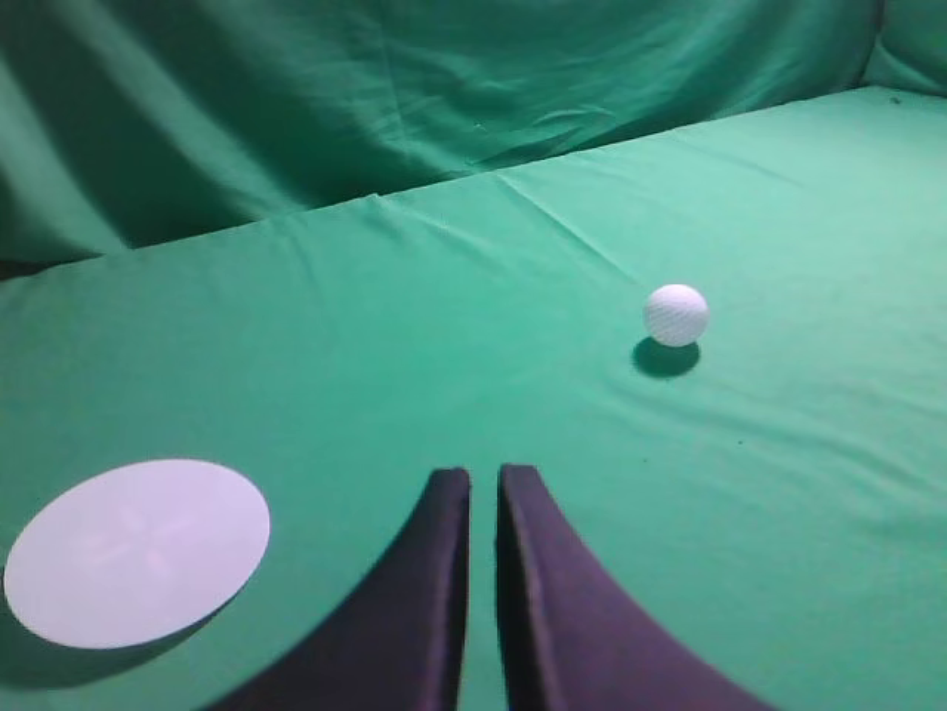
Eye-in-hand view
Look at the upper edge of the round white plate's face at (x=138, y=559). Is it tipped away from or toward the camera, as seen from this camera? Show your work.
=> Normal (right, down, forward): (0.03, -0.83, -0.55)
Result: away
